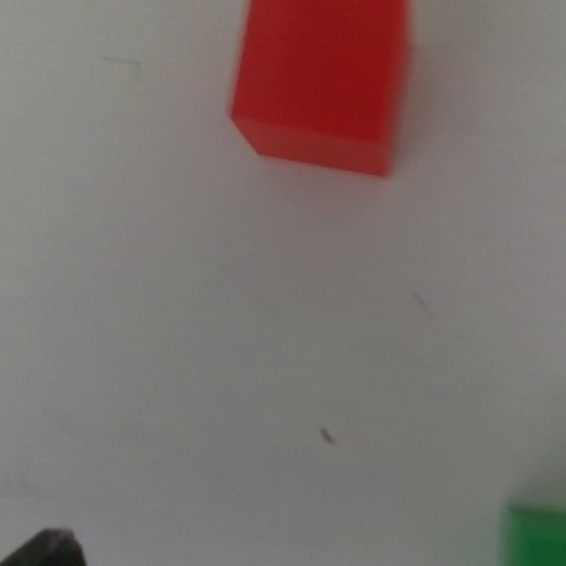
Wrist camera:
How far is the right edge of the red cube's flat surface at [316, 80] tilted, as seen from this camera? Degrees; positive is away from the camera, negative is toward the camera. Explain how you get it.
Normal (right, down, forward): (-0.17, 0.12, -0.98)
Result: -8
